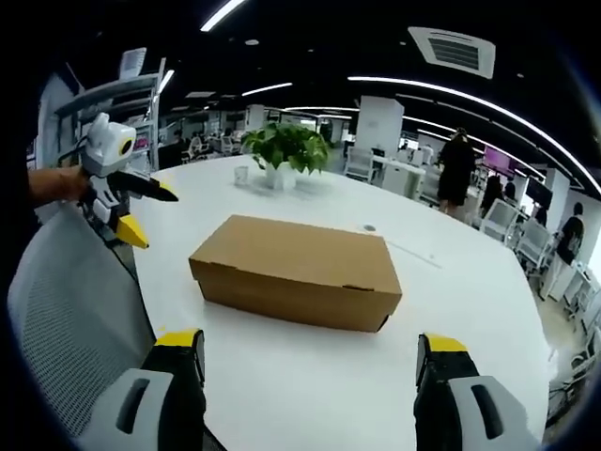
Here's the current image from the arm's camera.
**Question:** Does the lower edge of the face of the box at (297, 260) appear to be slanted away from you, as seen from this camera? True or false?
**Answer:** false

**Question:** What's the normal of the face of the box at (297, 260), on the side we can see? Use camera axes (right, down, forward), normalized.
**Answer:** (0.08, -0.89, -0.44)

